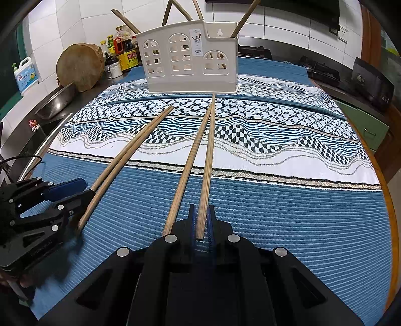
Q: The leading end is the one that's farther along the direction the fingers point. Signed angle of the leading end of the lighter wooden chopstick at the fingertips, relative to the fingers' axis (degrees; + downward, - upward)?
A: -37
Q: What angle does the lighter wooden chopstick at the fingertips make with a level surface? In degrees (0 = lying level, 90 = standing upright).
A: 2 degrees
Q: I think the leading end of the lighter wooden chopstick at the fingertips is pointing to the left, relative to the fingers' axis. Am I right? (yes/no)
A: No
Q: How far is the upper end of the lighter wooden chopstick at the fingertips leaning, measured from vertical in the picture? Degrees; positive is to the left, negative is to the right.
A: -6
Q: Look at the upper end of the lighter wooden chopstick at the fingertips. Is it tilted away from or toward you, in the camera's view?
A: Away
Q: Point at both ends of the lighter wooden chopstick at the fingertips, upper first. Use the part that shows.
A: (215,94) and (199,239)
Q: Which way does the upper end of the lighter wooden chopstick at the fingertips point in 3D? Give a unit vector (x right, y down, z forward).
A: (0.11, -0.75, 0.65)
